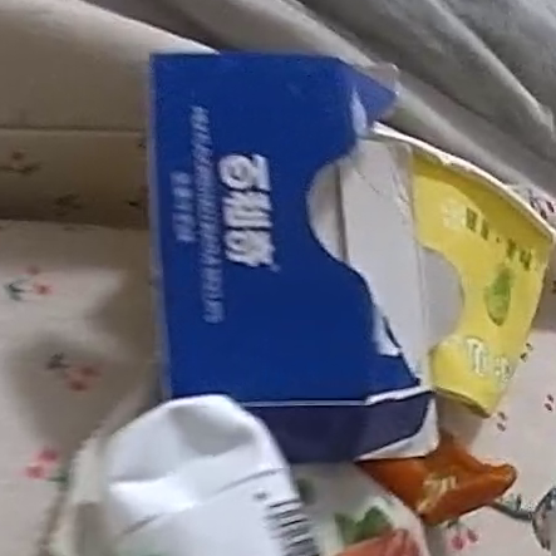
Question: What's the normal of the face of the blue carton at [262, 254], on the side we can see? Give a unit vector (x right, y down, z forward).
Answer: (0.19, -0.21, -0.96)

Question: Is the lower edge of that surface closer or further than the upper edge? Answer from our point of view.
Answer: Closer

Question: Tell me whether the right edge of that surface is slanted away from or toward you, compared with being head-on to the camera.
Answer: Away

